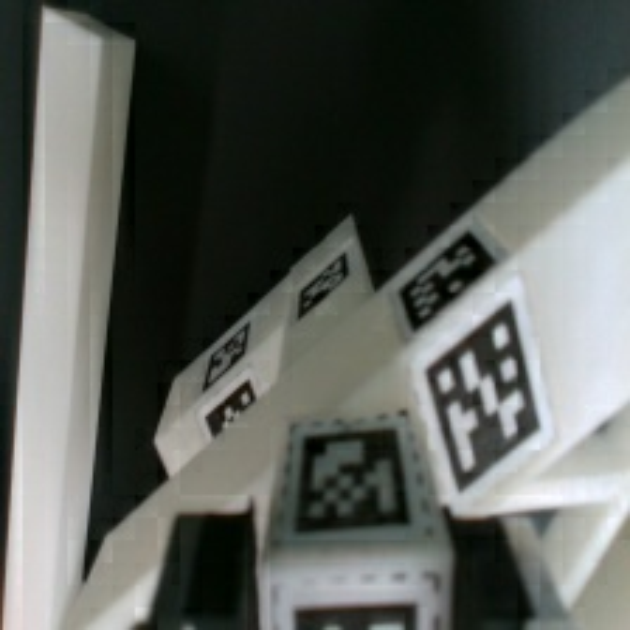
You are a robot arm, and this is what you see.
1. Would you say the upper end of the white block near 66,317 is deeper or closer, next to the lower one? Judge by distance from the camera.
closer
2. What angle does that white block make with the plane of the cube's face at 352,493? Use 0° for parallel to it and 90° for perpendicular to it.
72 degrees
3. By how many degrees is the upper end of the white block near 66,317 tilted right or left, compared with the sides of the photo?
5 degrees right
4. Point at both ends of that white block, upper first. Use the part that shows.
91,21 and 41,629
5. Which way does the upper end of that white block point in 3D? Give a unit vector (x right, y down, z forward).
[0.28, -0.92, -0.27]
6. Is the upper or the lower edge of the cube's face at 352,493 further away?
the upper edge
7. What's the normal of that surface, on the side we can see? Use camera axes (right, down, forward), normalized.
[-0.02, -0.94, -0.34]
